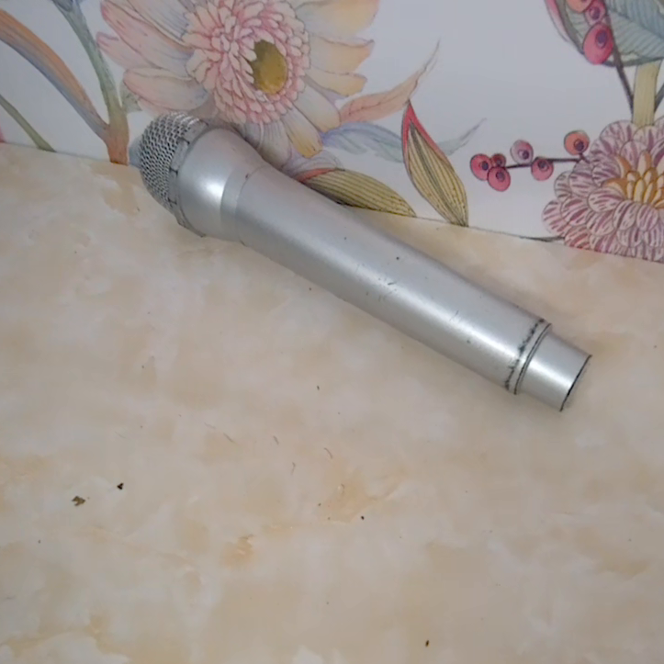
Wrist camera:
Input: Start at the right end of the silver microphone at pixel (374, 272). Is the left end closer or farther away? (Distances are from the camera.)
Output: Farther away.
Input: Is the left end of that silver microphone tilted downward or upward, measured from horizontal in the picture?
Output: Up.
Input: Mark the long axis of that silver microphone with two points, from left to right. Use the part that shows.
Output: (139, 140) and (575, 385)
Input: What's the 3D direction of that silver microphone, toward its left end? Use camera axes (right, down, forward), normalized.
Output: x=-0.80, y=-0.42, z=0.43
